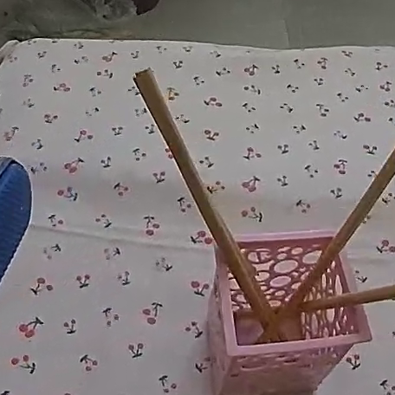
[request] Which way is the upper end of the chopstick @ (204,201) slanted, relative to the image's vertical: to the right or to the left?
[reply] Left.
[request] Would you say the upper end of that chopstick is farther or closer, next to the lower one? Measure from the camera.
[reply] Closer.
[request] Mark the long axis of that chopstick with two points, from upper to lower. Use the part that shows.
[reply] (140,71) and (271,328)
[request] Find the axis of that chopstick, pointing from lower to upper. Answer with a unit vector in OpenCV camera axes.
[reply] [-0.41, -0.83, -0.39]
